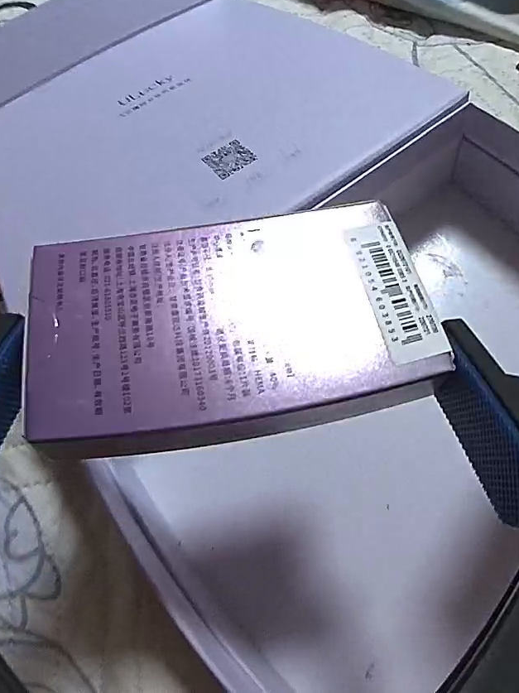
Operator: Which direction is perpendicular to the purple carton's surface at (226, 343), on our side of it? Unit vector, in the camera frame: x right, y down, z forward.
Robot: x=0.03, y=-0.41, z=-0.91
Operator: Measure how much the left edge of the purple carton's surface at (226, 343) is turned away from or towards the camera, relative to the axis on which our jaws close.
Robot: 2° away from the camera
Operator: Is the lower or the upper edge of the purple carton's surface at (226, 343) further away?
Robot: the upper edge
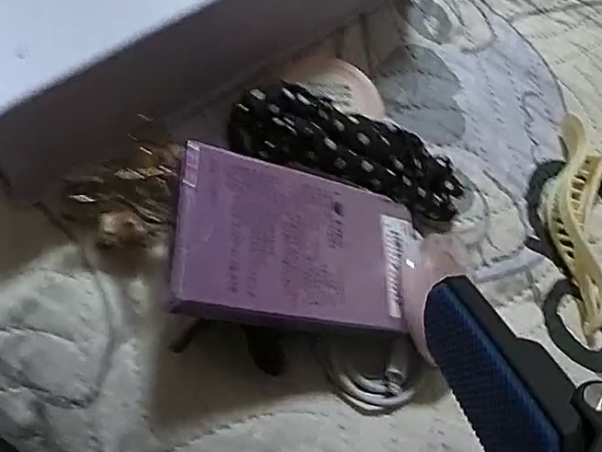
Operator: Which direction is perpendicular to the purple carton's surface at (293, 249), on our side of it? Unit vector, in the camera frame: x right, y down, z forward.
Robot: x=0.54, y=-0.29, z=-0.79
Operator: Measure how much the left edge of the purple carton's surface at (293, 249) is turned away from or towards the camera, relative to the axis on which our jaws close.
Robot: 22° towards the camera
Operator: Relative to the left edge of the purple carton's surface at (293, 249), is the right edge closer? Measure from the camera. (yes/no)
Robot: no
